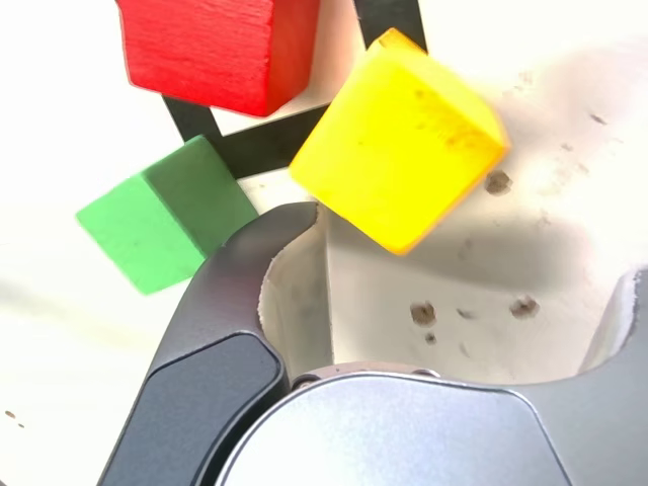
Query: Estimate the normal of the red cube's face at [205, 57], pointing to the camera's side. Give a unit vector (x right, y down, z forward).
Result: x=-0.25, y=0.52, z=-0.82
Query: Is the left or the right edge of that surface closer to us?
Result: the right edge
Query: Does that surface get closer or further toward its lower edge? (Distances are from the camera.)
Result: further
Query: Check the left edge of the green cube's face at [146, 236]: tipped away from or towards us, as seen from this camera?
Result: away from us
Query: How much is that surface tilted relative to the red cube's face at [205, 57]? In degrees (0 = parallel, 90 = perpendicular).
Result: 1°
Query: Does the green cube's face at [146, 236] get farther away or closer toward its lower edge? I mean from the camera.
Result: farther away
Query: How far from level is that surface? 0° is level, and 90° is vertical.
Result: 2°
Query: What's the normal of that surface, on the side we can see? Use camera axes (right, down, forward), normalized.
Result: x=-0.24, y=0.50, z=-0.83
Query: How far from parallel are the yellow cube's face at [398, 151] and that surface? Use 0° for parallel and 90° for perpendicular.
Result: 2°
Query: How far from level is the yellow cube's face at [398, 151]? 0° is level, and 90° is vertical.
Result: 1°
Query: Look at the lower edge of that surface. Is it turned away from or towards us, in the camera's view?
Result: away from us
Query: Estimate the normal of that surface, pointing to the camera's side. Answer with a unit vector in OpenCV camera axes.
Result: x=-0.26, y=0.51, z=-0.82
